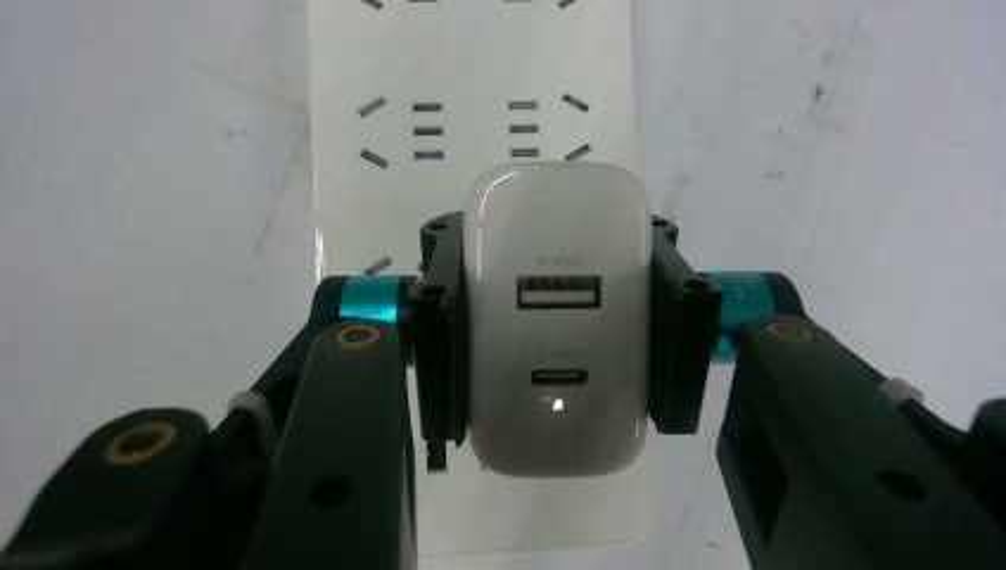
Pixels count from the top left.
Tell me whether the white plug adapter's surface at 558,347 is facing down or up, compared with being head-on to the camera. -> Down
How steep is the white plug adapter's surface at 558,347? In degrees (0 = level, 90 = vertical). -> 10°
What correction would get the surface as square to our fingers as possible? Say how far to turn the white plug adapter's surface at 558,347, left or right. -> Turn it 2° right
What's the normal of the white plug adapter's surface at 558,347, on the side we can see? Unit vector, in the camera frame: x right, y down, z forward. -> (-0.03, 0.13, -0.99)
